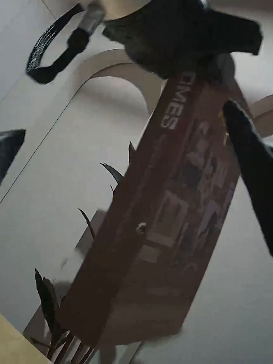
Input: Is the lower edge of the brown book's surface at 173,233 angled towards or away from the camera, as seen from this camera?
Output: away
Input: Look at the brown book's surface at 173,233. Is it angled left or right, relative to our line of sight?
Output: right
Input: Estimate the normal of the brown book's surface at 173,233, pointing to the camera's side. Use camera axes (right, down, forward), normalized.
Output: (0.77, 0.32, -0.55)
